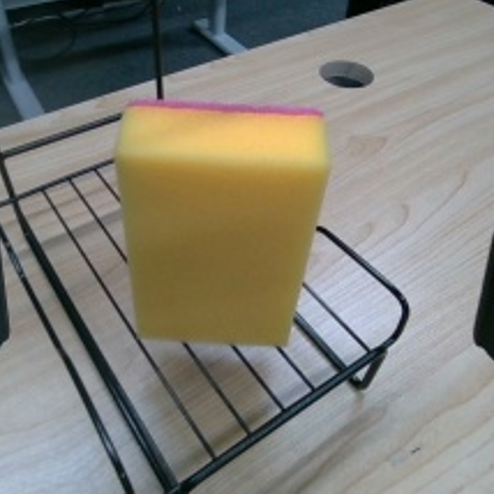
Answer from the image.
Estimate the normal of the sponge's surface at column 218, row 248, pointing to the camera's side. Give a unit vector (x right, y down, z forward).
[0.00, 0.73, -0.68]
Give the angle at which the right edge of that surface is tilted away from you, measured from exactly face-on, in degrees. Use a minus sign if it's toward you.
-3
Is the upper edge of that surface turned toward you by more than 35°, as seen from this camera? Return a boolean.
true
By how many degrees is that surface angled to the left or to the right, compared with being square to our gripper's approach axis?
5° to the left
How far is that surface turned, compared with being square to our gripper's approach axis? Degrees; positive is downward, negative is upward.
26
